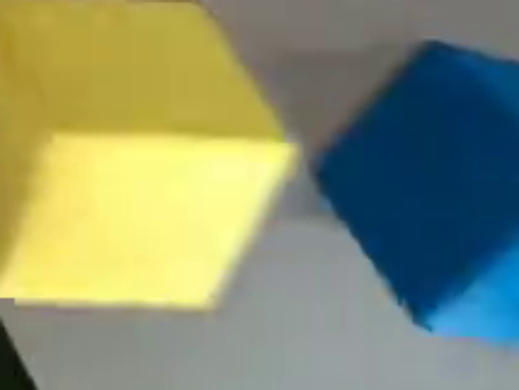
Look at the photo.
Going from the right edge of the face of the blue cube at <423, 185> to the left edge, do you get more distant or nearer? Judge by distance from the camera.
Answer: More distant
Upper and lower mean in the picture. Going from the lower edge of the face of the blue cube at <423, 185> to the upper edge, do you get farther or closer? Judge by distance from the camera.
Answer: Farther
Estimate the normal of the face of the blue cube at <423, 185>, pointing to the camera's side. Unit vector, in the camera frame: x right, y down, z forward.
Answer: x=-0.74, y=-0.16, z=-0.65
